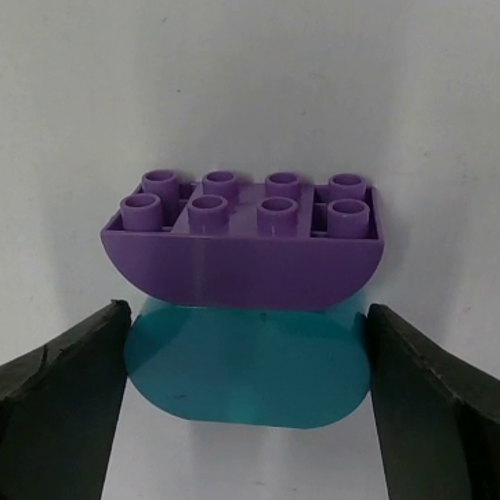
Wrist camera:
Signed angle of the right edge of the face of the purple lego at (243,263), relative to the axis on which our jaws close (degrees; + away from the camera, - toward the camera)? -6
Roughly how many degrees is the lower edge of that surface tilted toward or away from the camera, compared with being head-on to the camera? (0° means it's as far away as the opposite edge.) away by 30°
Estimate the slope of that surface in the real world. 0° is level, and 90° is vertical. 1°
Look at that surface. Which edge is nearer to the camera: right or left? right
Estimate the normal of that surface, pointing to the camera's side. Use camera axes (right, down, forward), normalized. (-0.14, 0.47, -0.87)
